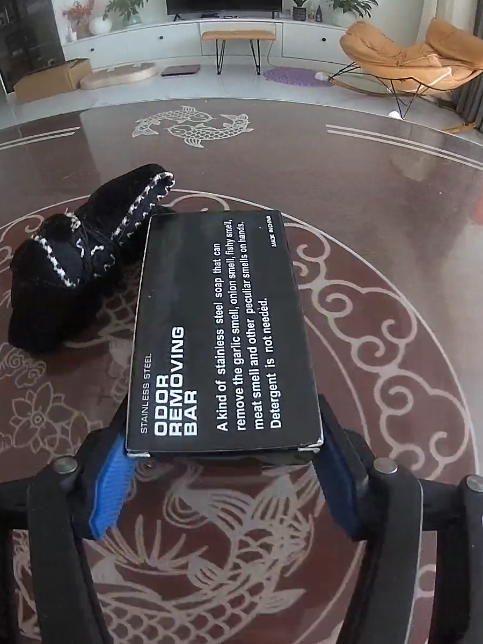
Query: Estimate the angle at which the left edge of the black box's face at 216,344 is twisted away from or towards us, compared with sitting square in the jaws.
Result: Away from us by 1°.
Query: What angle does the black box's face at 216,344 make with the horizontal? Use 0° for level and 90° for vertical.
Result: 2°.
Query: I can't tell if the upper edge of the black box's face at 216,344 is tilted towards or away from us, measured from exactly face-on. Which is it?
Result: Away from us.
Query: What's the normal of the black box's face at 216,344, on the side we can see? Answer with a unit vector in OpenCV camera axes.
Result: x=0.04, y=-0.54, z=-0.84
